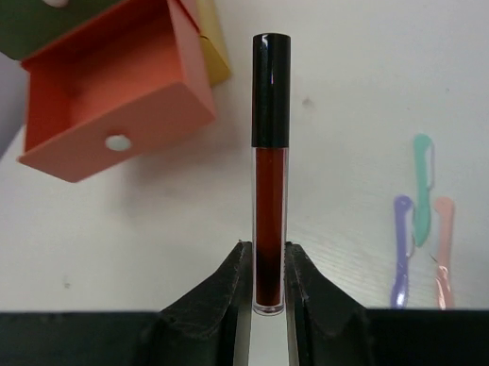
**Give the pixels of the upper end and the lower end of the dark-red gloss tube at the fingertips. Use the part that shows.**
271,33 and 268,314

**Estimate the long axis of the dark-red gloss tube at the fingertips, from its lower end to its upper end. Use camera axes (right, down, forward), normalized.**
x=0.00, y=-0.99, z=-0.16

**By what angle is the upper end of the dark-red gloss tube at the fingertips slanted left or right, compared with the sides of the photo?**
1 deg right

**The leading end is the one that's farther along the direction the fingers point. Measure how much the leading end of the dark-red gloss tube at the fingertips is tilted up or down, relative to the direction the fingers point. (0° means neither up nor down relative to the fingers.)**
53 deg up

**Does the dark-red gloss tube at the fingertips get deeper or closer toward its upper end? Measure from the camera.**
Closer

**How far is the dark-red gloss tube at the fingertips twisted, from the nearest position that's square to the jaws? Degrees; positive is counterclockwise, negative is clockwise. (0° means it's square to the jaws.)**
-2

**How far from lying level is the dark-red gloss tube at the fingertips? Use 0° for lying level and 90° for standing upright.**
33 deg

